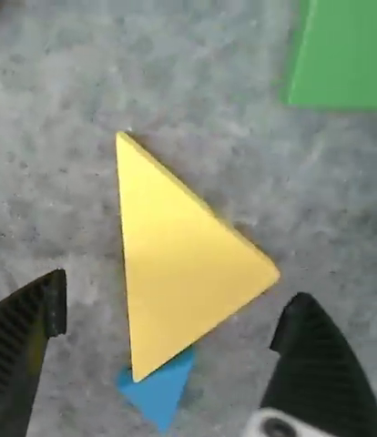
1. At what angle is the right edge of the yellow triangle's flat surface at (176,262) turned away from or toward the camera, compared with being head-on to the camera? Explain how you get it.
Normal (right, down, forward): [0.11, 0.44, -0.89]
Result: Away from the camera by 5 degrees.
